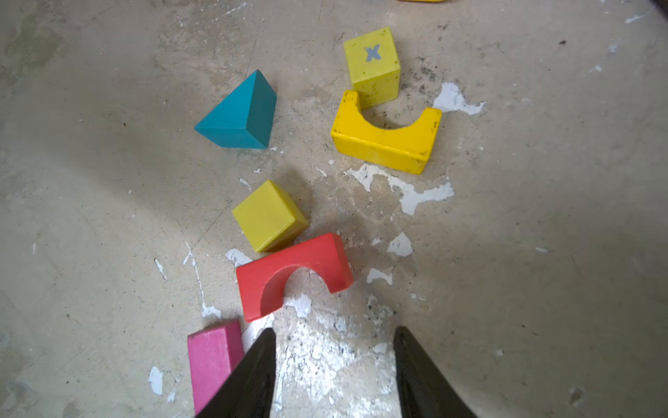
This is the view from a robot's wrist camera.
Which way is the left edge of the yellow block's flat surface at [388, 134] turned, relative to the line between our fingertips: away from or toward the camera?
Away

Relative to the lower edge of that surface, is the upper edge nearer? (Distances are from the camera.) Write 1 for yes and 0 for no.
0

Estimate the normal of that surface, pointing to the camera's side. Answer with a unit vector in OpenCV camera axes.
(-0.19, -0.16, -0.97)

